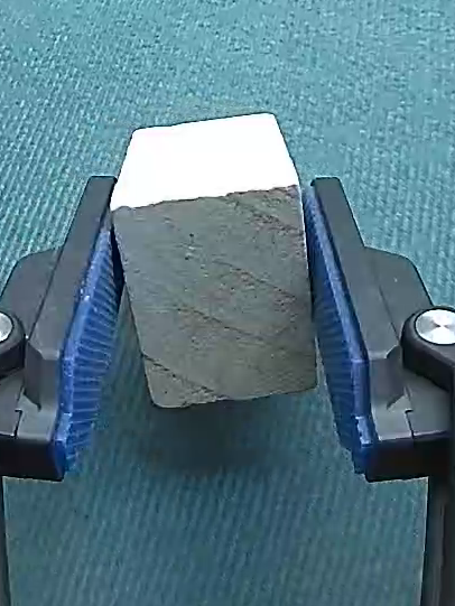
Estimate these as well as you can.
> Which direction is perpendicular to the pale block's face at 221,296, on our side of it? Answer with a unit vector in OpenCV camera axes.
x=0.04, y=0.46, z=-0.89
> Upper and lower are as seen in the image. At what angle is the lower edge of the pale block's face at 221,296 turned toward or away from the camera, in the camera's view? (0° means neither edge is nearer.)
27 degrees away
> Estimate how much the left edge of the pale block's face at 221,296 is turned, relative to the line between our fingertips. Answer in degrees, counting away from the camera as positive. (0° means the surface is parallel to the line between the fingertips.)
-2
